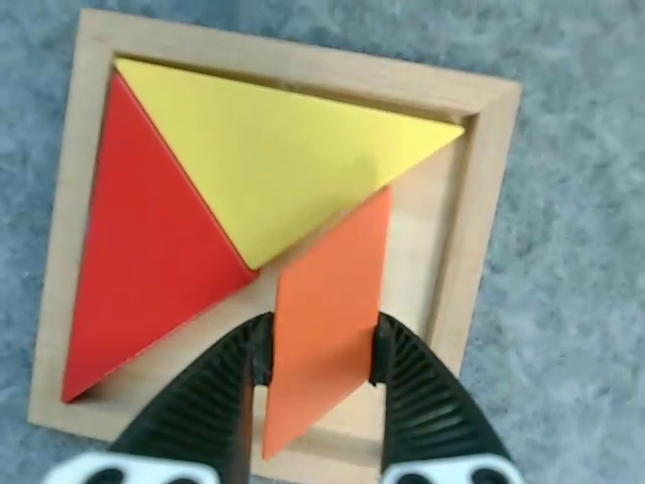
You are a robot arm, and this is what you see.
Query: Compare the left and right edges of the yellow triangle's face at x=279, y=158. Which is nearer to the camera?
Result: Right
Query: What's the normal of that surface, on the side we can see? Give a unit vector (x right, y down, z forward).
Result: [-0.07, 0.06, -1.00]
